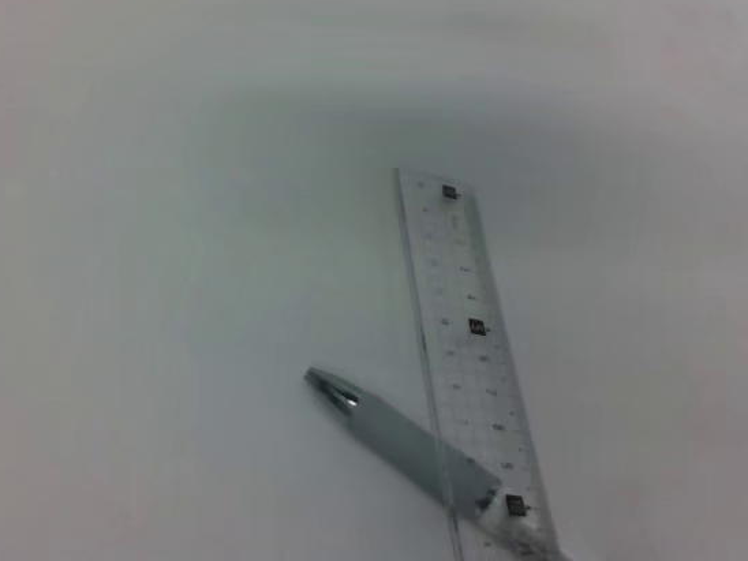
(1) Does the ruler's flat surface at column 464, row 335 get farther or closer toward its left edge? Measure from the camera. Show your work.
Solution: Normal (right, down, forward): (0.17, -0.50, -0.85)
Result: closer
